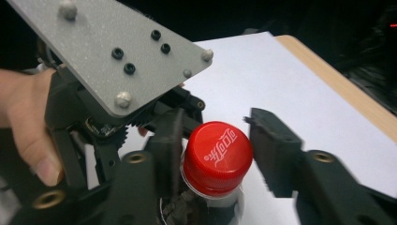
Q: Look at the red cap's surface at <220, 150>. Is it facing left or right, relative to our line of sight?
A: Right.
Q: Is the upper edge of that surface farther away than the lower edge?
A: Yep.
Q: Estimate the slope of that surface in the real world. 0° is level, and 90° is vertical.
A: 9 degrees.
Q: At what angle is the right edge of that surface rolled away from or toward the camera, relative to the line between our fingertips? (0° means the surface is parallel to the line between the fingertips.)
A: 12 degrees away from the camera.
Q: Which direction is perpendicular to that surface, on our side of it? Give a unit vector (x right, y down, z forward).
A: [0.22, -0.69, -0.69]
